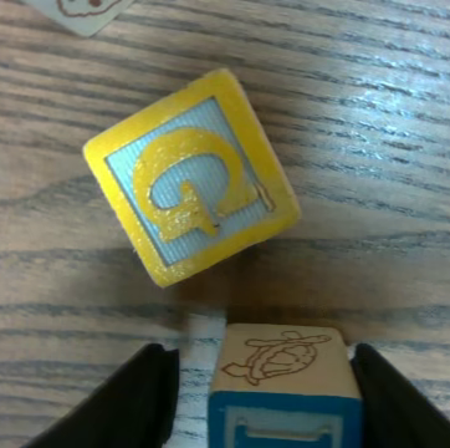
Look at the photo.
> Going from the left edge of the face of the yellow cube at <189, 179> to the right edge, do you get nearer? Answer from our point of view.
Yes.
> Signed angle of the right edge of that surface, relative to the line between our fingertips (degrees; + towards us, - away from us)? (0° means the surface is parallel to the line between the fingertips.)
5
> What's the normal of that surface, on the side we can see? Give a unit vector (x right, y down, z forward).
x=-0.15, y=0.18, z=-0.97
